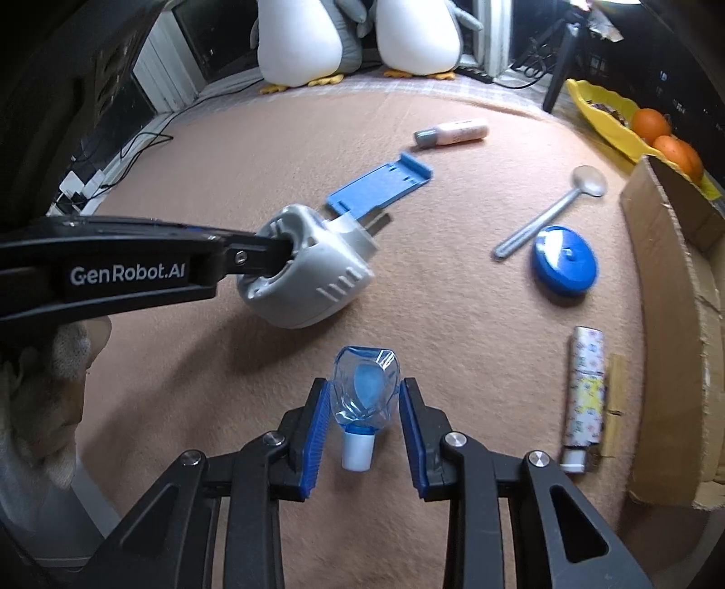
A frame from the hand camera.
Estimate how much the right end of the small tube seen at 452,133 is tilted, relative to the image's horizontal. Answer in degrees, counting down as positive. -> -11
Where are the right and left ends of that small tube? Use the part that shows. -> 488,127 and 415,141
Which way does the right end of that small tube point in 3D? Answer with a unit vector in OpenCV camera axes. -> [0.94, -0.34, -0.05]
